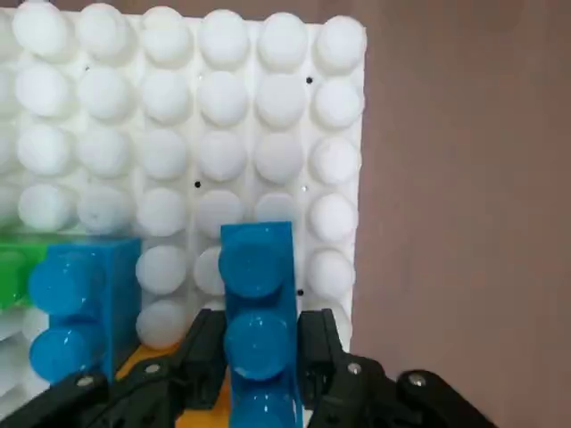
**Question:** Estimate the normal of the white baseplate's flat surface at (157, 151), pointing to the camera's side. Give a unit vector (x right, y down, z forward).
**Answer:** [0.02, 0.06, -1.00]

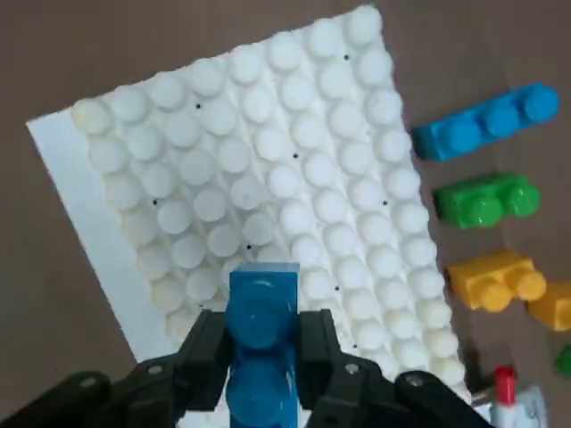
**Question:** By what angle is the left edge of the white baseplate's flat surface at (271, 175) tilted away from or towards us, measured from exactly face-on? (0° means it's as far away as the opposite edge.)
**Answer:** 0 degrees

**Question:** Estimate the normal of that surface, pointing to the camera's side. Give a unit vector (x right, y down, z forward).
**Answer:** [0.04, 0.20, -0.98]

